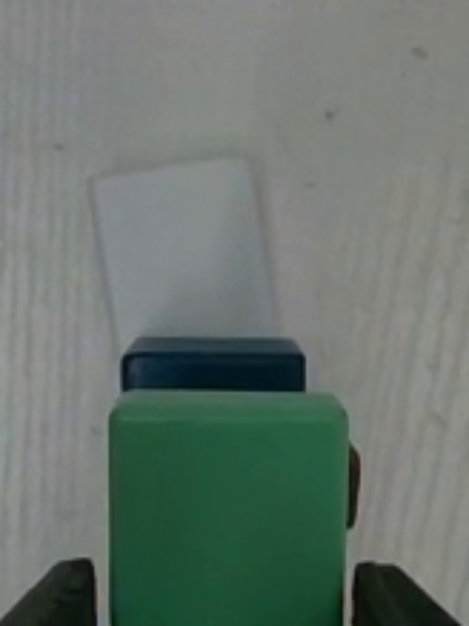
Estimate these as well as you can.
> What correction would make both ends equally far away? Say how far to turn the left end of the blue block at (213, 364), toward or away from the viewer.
Turn it away from the viewer by 3°
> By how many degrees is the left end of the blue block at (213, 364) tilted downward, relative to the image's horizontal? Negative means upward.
-2
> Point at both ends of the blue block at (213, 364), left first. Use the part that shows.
(121, 361) and (305, 366)
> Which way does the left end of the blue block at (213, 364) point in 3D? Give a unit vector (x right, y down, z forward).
(-1.00, -0.03, -0.07)
